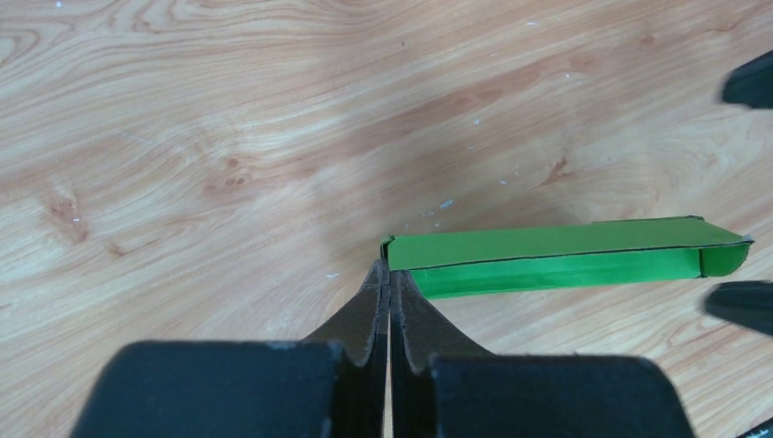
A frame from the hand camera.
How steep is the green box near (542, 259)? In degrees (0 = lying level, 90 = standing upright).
7°
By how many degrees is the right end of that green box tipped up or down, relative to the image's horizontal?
Up by 5°
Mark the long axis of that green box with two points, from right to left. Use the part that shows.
(752, 241) and (383, 273)
